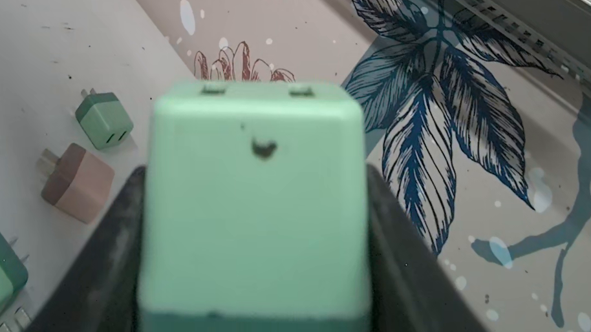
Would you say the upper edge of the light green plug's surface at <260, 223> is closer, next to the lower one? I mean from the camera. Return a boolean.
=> true
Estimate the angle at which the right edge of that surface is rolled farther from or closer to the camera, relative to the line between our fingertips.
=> farther from the camera by 3 degrees
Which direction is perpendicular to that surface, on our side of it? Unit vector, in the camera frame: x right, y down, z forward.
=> (0.14, 0.25, -0.96)
